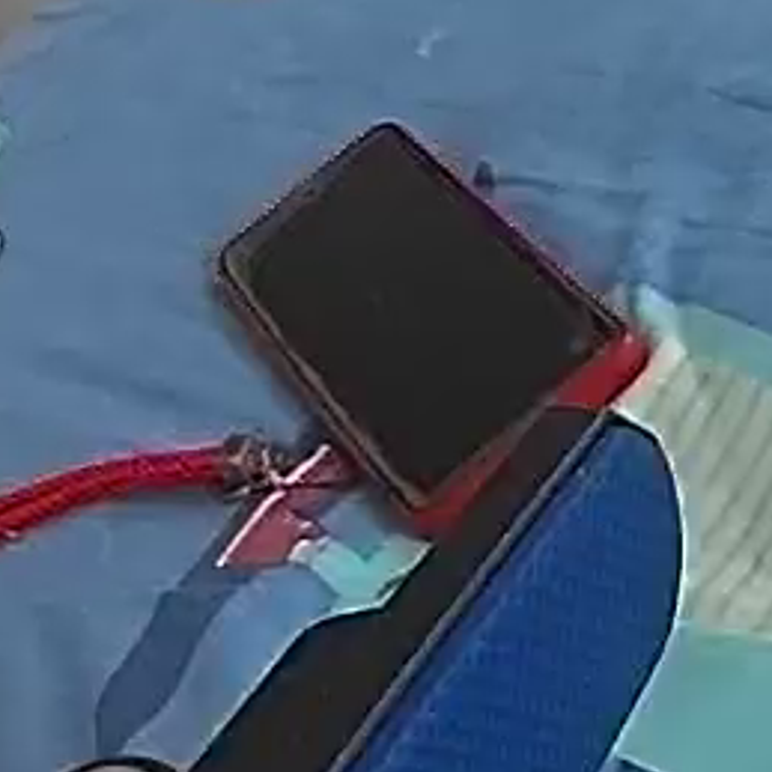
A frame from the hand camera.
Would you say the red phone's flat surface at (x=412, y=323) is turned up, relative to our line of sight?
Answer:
yes
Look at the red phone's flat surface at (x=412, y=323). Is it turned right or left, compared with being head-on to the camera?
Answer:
left
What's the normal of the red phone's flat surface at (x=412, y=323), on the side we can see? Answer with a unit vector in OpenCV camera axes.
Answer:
(-0.50, -0.64, -0.58)
